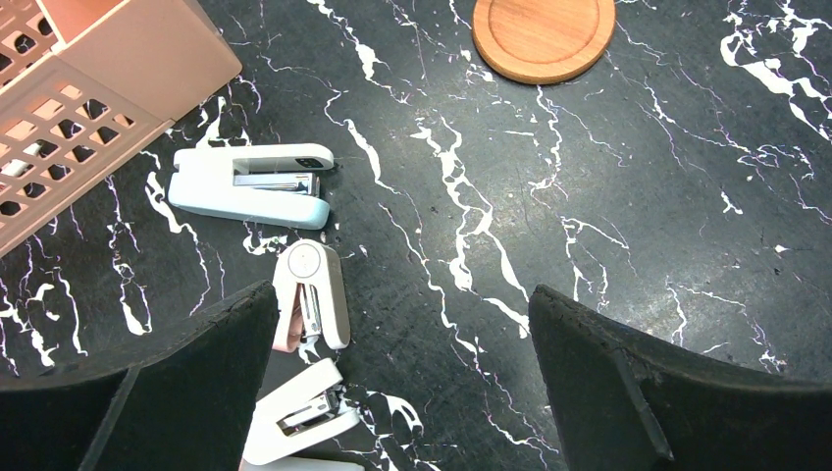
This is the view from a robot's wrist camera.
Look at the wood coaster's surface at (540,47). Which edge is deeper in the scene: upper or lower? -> upper
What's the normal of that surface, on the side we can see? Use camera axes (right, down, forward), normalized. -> x=-0.12, y=-0.18, z=-0.98
